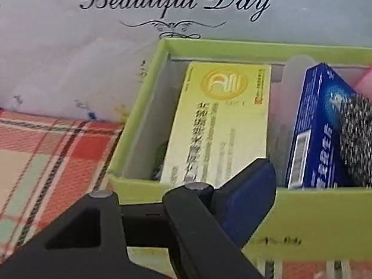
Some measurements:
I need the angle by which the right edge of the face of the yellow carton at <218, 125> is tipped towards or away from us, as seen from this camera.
7 degrees towards.

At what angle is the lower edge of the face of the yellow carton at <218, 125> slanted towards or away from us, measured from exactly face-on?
42 degrees towards.

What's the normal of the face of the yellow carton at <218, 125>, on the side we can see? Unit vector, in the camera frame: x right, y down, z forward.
x=-0.15, y=-0.65, z=-0.75

